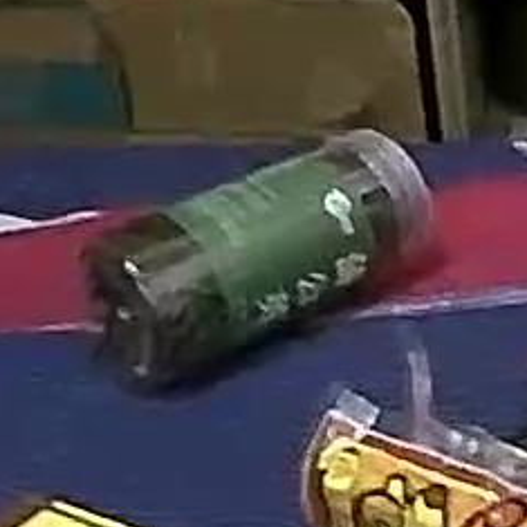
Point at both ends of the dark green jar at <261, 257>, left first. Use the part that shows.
<99, 341> and <423, 173>
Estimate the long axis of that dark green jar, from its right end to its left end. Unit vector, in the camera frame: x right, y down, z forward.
[-0.76, 0.40, -0.51]
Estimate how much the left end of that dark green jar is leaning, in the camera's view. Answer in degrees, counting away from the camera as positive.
-31
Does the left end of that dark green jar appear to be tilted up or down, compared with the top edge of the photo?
down
